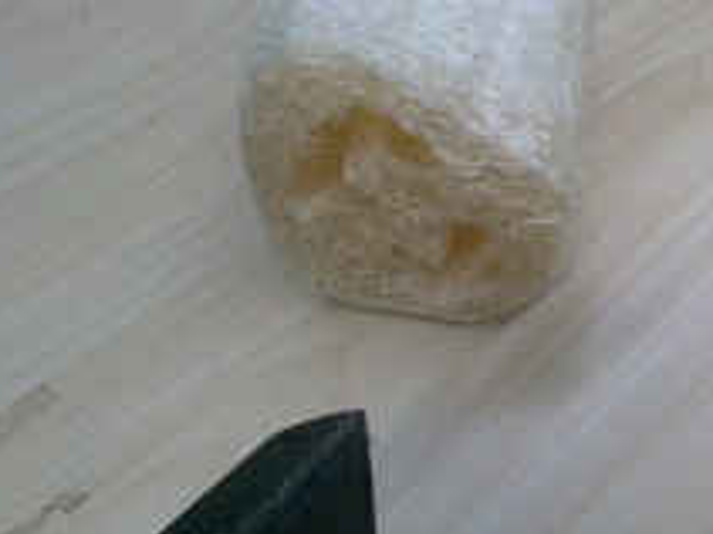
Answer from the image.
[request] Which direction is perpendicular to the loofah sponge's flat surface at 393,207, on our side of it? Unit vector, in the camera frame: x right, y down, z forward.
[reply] x=-0.30, y=0.78, z=-0.54
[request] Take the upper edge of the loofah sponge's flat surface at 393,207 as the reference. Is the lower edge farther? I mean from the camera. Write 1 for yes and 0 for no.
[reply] 1
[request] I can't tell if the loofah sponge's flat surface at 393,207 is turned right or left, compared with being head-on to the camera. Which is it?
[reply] Left.
